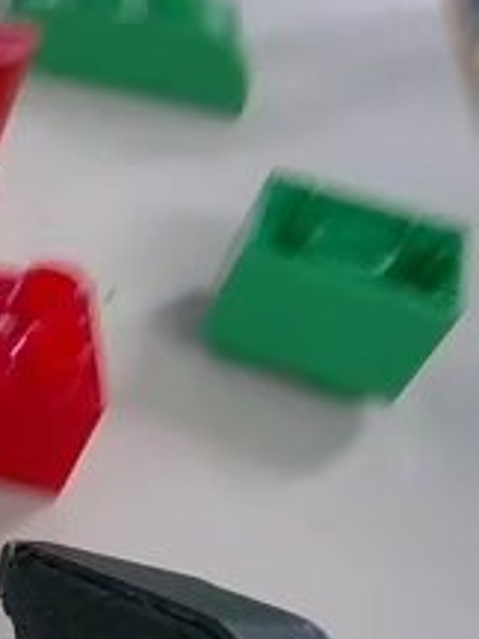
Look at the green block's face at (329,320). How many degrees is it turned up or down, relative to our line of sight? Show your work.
Normal (right, down, forward): (-0.15, 0.38, -0.91)
Result: down by 23 degrees
